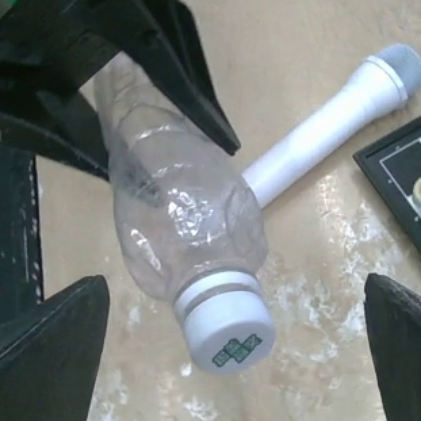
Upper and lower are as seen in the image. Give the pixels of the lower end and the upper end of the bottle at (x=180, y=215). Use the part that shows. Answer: (x=244, y=369) and (x=115, y=57)
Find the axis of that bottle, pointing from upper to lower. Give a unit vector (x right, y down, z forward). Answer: x=0.33, y=0.71, z=-0.62
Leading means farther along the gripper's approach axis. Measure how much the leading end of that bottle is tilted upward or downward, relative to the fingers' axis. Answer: upward by 1 deg
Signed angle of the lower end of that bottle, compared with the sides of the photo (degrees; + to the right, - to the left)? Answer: 23
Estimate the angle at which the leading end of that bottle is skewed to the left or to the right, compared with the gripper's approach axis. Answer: to the left by 21 deg
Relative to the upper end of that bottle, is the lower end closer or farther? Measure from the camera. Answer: closer
